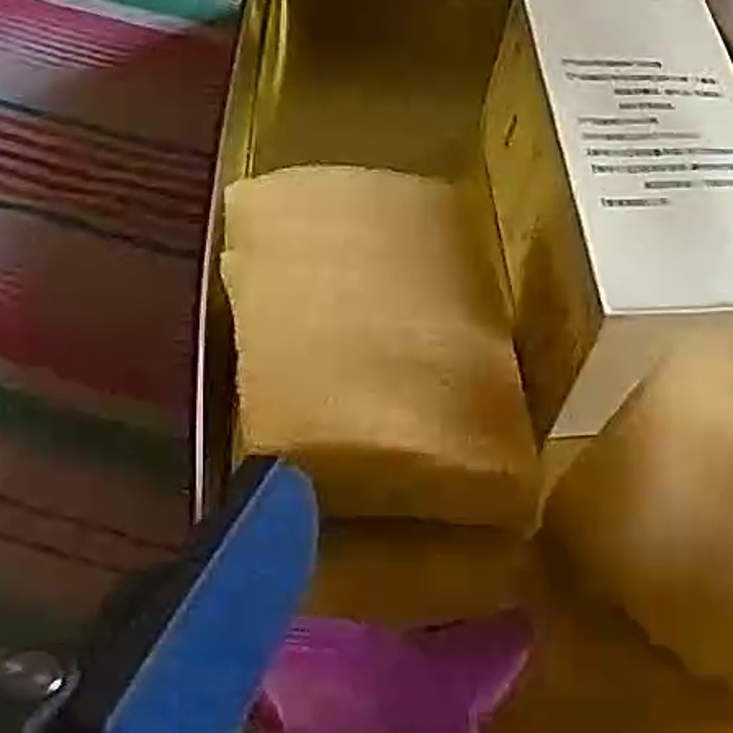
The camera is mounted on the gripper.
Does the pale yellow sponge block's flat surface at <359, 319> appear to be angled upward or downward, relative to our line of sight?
upward

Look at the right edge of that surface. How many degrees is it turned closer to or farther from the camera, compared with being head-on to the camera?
farther from the camera by 5°

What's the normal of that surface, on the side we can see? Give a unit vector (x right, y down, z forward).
x=0.08, y=-0.46, z=-0.89

